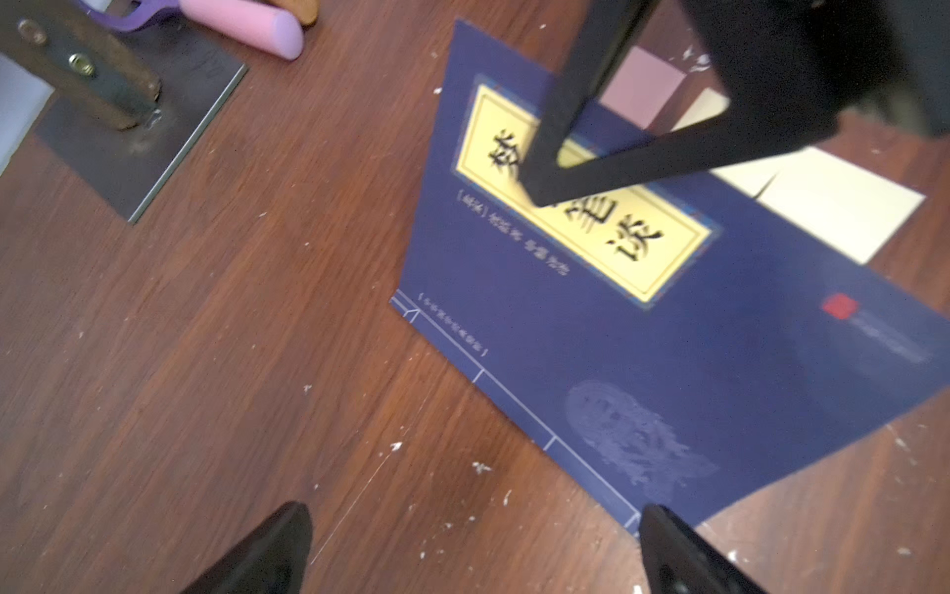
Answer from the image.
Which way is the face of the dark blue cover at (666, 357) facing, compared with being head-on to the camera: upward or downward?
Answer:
Down
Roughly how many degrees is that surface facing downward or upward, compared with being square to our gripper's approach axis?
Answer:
1 degree down
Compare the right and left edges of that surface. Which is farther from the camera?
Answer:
Left
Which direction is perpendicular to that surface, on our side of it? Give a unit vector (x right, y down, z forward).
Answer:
x=-0.56, y=0.36, z=-0.75
